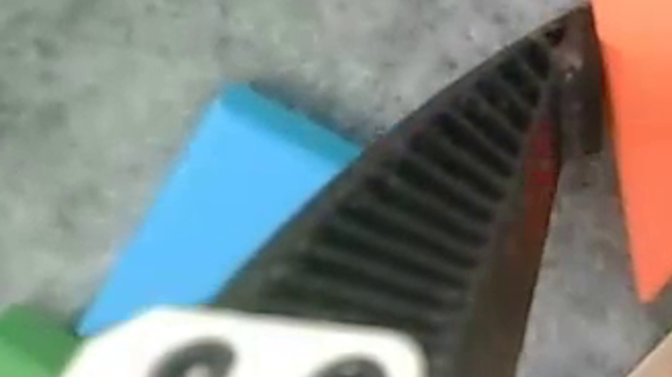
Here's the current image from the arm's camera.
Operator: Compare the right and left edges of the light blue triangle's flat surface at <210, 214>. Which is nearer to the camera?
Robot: right
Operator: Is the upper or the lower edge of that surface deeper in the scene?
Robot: lower
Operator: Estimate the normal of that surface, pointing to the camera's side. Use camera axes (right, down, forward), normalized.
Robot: (-0.23, 0.39, -0.89)
